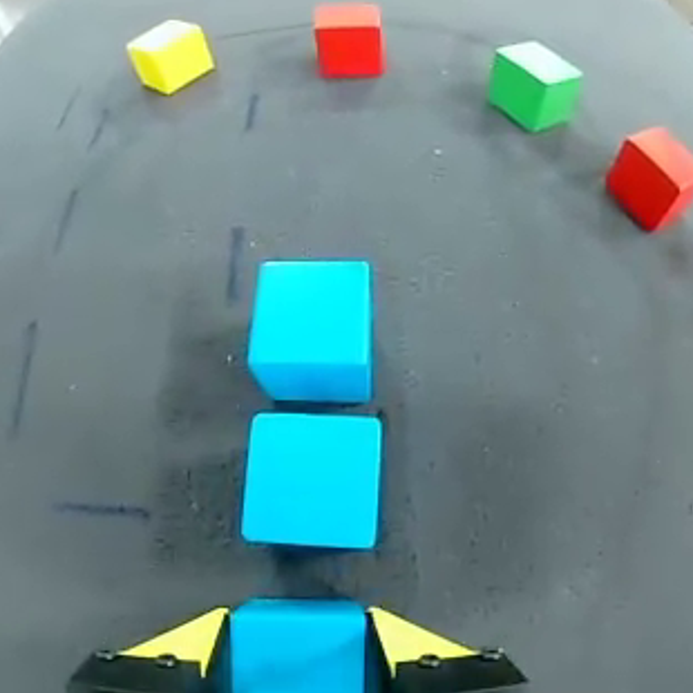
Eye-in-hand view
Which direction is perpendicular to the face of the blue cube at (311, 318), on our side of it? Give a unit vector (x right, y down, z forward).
[-0.03, -0.41, -0.91]

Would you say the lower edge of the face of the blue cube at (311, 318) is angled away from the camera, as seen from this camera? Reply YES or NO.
NO

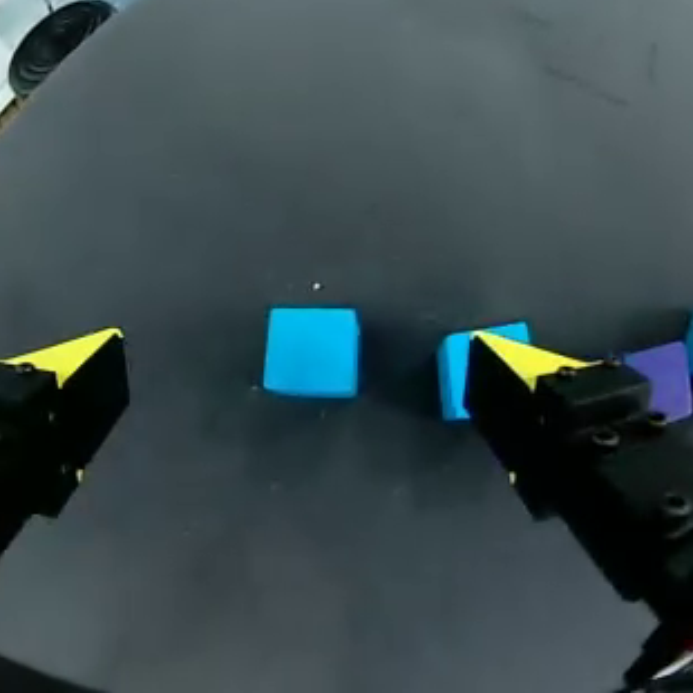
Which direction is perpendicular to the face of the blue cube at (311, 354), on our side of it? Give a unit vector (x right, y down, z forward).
[-0.04, -0.20, -0.98]

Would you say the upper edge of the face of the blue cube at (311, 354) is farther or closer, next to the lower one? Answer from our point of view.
farther

